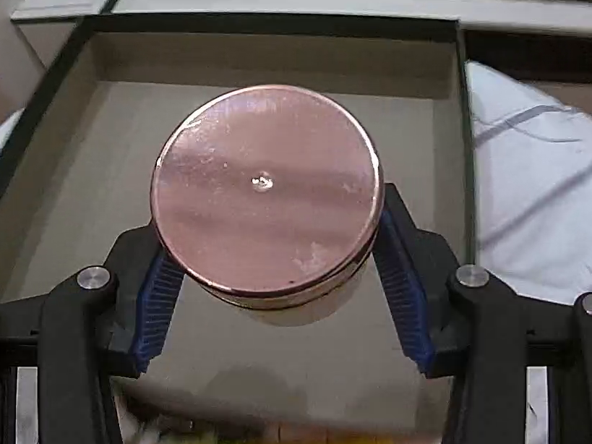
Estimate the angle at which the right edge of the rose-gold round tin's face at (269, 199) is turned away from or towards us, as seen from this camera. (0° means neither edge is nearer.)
towards by 6 degrees

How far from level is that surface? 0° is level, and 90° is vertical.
7 degrees

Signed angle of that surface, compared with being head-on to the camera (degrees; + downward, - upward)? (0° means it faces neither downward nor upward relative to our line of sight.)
-20

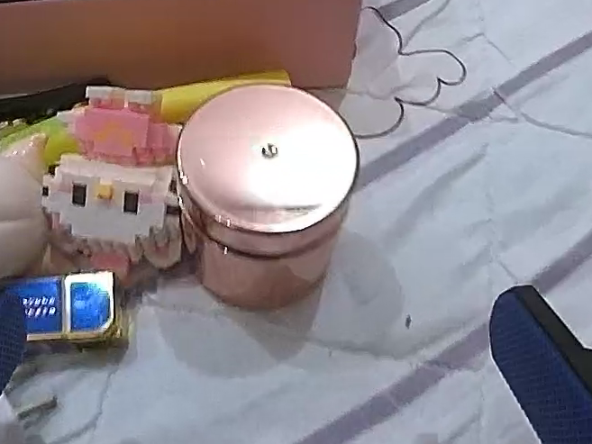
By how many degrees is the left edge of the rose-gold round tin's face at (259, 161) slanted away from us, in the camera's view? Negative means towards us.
-3

